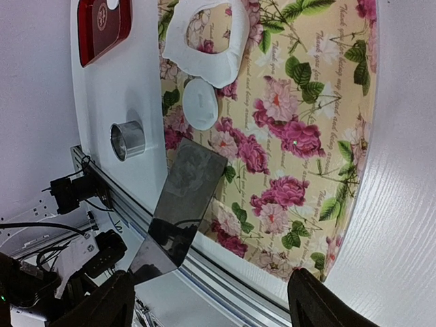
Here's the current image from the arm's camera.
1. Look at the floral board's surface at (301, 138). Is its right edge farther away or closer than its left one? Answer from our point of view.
Closer
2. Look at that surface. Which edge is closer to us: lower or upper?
The upper edge
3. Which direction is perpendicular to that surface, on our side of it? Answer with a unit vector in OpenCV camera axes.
(-0.67, 0.29, -0.68)
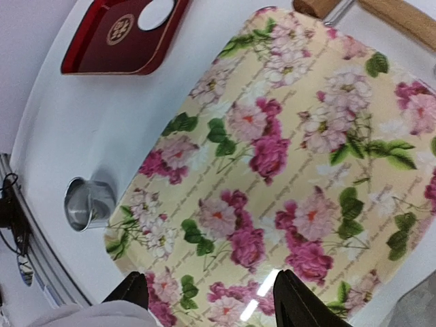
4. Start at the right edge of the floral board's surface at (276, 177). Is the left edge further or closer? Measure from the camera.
Further
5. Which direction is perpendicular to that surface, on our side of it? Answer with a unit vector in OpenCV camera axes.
(-0.41, -0.13, -0.90)
